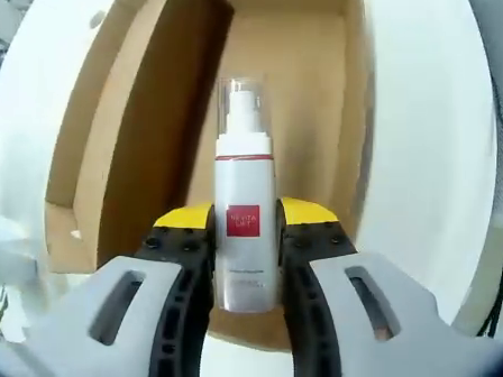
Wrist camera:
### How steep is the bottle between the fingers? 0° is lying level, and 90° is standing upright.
4 deg.

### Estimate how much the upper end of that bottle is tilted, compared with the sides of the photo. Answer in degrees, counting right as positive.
-3

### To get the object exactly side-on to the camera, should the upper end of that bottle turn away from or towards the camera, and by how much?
Turn it 2 deg towards the camera.

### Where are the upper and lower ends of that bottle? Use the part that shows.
(238,79) and (251,313)

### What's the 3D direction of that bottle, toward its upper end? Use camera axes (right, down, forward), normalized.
[-0.06, -1.00, 0.06]

